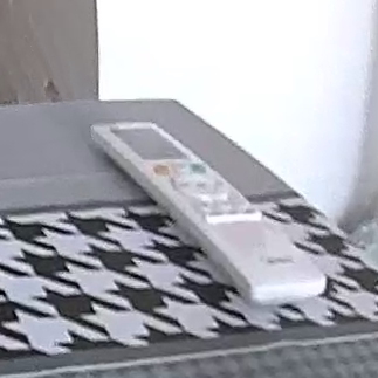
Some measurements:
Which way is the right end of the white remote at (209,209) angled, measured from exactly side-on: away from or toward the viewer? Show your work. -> Ends: right (308,312); left (100,115)
Axis, left to right (right, down, forward): (0.51, 0.42, -0.75)
Result: Toward the viewer
